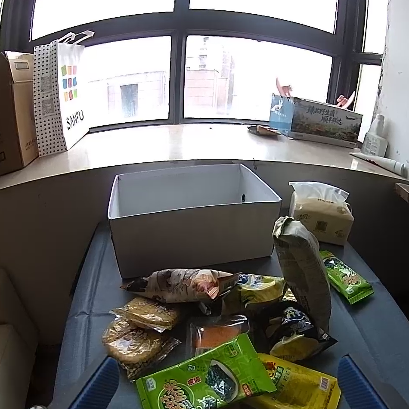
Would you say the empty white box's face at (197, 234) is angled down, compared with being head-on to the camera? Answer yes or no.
yes

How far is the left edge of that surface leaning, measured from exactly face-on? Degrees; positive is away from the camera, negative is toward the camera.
-15

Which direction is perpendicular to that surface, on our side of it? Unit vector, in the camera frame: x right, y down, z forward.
[0.23, 0.42, -0.87]

